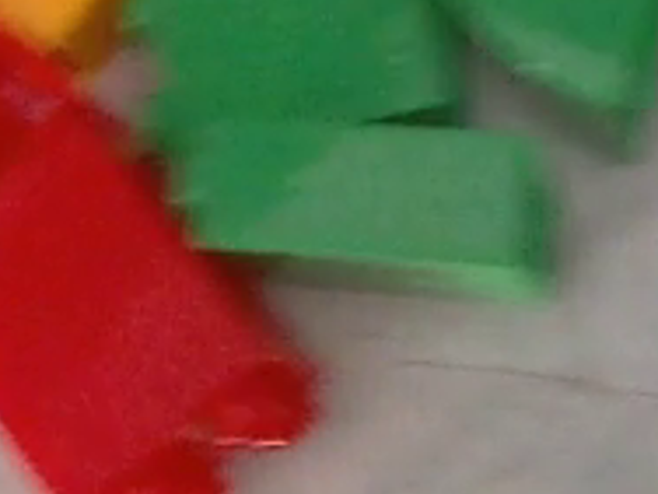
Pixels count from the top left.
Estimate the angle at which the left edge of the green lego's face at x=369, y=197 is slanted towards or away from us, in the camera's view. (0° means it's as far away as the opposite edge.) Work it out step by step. Normal (right, down, forward): [-0.25, -0.17, -0.95]
Result: away by 13 deg
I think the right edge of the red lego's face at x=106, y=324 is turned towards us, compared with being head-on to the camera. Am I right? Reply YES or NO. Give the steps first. Normal (right, down, forward): [-0.22, -0.14, -0.96]
Result: YES
